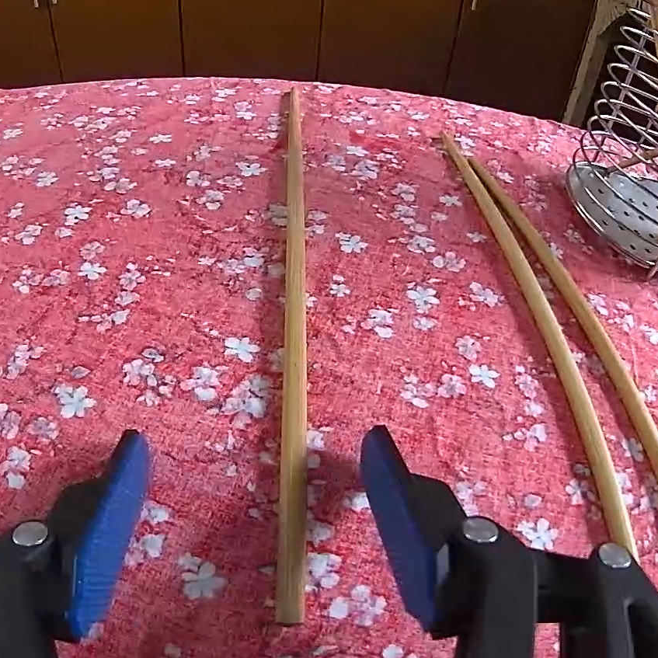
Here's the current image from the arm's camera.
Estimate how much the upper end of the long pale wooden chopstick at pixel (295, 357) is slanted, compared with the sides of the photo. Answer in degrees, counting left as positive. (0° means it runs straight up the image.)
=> 0
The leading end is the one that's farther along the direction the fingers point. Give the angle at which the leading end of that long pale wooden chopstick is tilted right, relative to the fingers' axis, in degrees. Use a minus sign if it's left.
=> 4
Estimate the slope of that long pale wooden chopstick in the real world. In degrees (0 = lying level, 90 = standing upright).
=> 0°
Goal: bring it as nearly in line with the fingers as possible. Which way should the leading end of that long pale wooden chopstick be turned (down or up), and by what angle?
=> turn it 36° down
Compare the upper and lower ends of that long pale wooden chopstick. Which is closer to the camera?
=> lower
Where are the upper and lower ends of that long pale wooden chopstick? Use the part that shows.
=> (293, 88) and (288, 624)
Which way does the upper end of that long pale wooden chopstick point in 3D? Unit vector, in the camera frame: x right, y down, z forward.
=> [-0.04, -0.80, 0.60]
